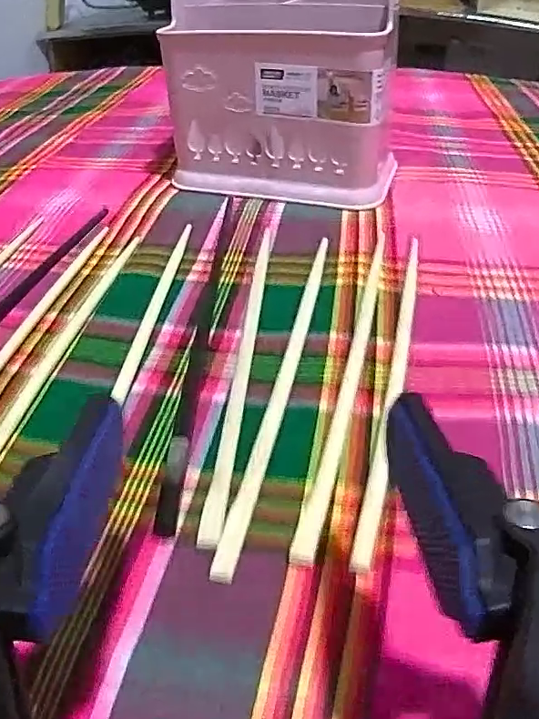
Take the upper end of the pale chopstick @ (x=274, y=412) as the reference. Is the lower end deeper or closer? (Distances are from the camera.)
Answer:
closer
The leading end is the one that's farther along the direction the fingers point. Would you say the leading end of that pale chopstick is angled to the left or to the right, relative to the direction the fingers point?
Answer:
to the right
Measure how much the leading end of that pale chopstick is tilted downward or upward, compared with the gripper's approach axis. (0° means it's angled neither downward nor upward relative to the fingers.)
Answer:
18° upward
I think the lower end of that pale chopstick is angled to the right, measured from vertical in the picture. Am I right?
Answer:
no
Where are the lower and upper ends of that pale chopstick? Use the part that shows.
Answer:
(x=218, y=582) and (x=326, y=238)
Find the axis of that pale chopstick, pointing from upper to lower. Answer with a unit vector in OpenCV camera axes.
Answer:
[-0.23, 0.66, -0.72]
